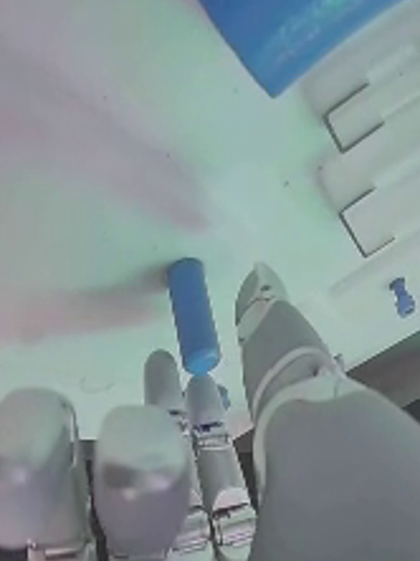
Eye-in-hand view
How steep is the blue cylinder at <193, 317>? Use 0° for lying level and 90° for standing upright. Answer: 86 degrees
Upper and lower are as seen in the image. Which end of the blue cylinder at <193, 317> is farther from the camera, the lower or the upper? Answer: The upper end
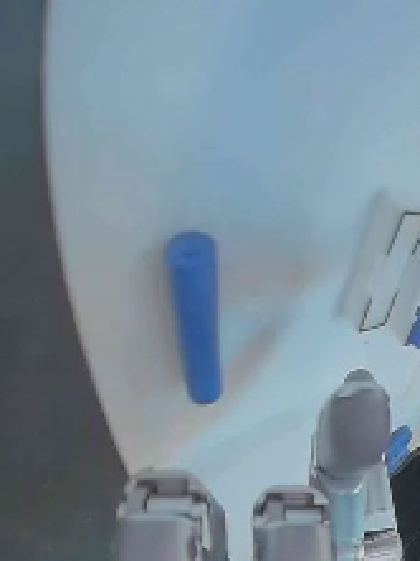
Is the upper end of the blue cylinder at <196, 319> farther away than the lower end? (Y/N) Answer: N
